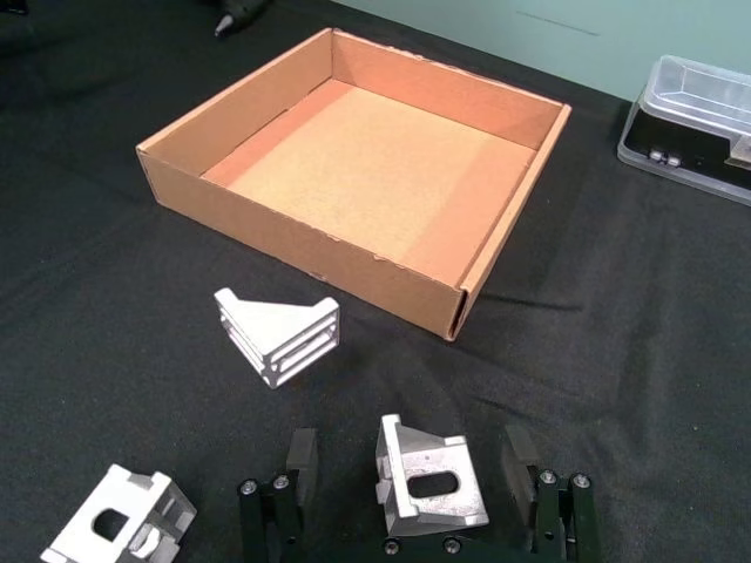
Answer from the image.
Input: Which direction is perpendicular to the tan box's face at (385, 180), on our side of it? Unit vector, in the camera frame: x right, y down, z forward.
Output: x=0.09, y=-0.63, z=-0.77
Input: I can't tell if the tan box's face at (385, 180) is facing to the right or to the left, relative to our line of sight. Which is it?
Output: To the right
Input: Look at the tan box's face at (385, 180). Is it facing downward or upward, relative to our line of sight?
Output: Upward
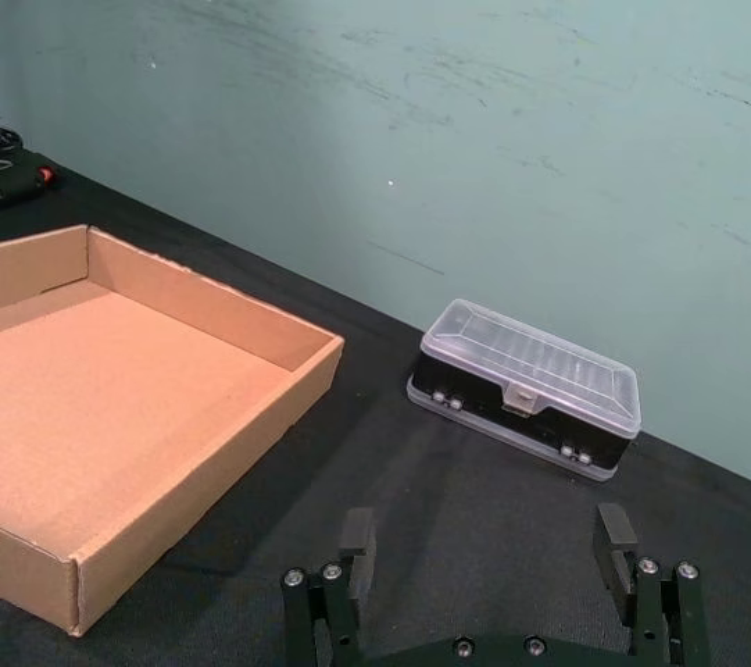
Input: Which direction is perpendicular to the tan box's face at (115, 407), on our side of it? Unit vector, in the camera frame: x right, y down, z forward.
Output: x=0.25, y=-0.84, z=-0.47
